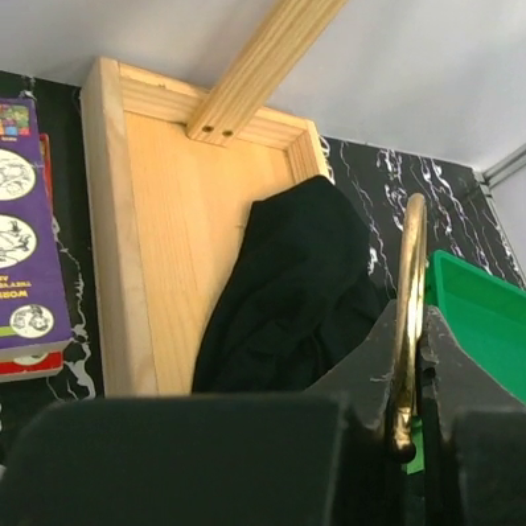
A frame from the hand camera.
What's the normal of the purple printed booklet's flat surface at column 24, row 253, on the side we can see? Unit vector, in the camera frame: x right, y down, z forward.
x=0.48, y=-0.43, z=-0.77
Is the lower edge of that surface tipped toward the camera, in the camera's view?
yes
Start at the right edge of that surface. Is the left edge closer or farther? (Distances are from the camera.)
closer
